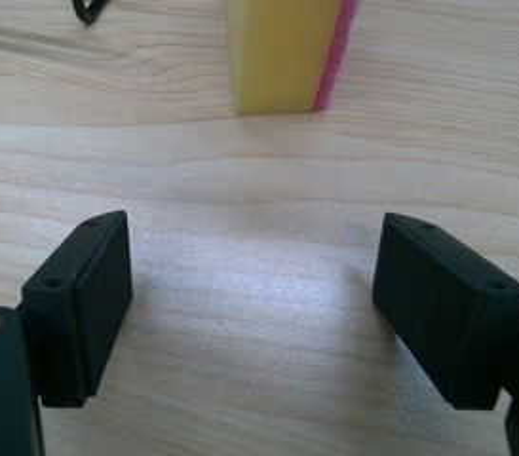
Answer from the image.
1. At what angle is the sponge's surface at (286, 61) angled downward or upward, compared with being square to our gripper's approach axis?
43° downward
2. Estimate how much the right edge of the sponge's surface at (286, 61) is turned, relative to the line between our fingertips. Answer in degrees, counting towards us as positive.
-2
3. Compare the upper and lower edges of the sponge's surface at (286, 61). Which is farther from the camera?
the lower edge
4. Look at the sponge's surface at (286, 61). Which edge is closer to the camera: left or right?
the left edge
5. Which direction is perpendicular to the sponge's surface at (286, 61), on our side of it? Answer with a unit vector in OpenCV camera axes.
(0.08, 0.88, -0.47)
